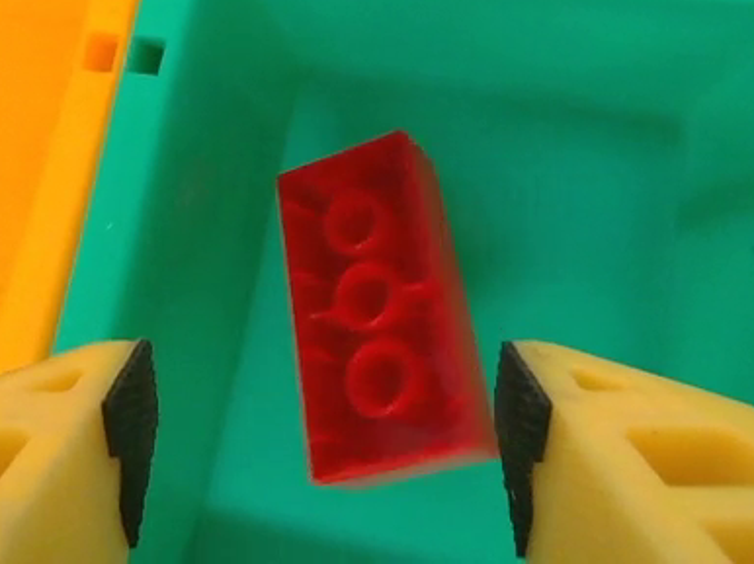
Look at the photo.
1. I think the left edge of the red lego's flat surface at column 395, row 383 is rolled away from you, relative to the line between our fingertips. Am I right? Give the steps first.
Normal (right, down, forward): [-0.19, -0.10, -0.98]
Line between the fingertips: [1.00, -0.01, 0.07]
Result: Yes
